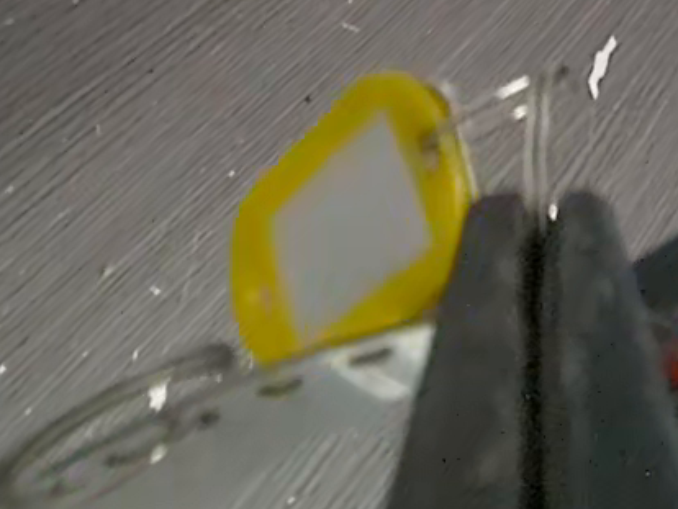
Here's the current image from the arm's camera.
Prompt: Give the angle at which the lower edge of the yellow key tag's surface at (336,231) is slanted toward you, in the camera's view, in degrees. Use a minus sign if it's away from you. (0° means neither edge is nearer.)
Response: -6

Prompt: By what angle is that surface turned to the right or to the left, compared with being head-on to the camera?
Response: 50 deg to the left.

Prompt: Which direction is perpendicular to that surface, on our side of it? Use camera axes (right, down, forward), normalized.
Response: [-0.76, 0.08, -0.65]

